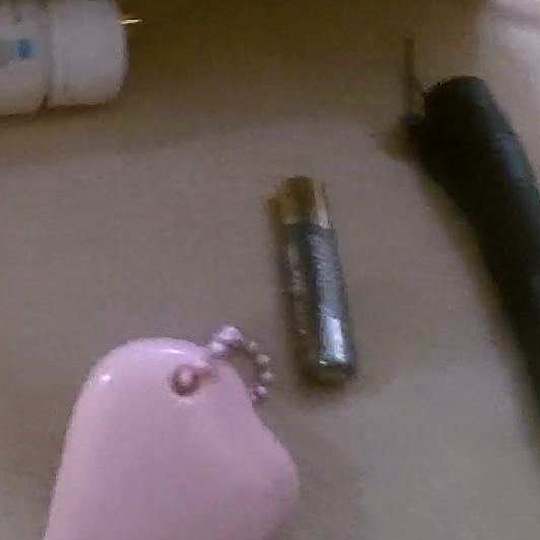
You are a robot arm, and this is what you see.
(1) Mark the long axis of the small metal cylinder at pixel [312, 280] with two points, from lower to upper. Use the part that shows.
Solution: [327, 385] and [293, 177]
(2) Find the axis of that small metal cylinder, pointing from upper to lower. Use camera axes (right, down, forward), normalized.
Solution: (0.12, 0.91, -0.39)
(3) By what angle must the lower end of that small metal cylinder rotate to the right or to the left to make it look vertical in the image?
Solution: turn it 9 degrees to the left
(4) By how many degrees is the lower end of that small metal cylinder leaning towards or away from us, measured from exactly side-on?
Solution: 22 degrees towards us
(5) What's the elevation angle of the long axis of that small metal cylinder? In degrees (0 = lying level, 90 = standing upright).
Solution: 3 degrees
